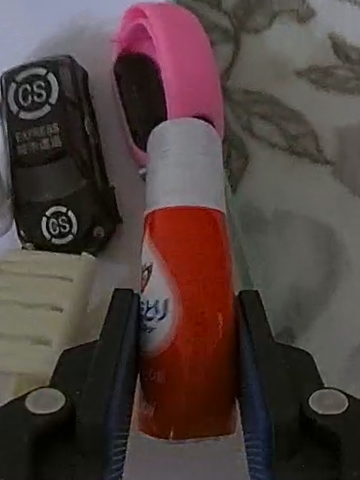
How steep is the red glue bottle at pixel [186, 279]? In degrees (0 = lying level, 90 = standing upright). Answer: 8°
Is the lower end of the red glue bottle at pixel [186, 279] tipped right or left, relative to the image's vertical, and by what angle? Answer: 0°
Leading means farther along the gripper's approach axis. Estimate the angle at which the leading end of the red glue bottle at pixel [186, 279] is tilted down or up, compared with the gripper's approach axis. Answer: 47° up
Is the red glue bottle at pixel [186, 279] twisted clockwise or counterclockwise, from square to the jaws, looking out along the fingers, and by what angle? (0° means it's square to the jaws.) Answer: 0°
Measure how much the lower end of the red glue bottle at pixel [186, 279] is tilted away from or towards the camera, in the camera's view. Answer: 18° towards the camera
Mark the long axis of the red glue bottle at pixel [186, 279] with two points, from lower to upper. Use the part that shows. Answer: [185, 439] and [186, 118]
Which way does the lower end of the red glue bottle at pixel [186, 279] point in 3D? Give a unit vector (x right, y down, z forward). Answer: x=-0.01, y=0.94, z=-0.35
